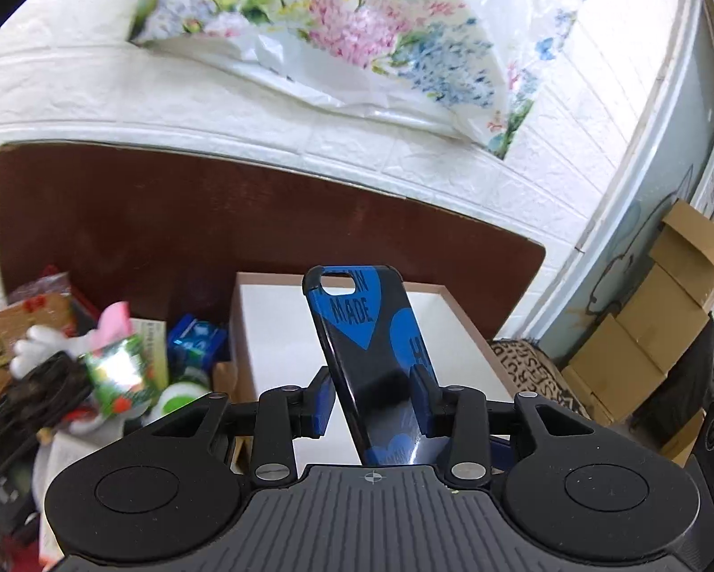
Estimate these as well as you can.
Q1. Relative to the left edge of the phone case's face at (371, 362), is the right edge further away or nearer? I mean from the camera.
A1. further away

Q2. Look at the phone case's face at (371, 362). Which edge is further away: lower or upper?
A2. the upper edge

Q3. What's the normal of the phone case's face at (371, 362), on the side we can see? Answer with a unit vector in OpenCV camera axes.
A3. [0.57, -0.40, -0.72]

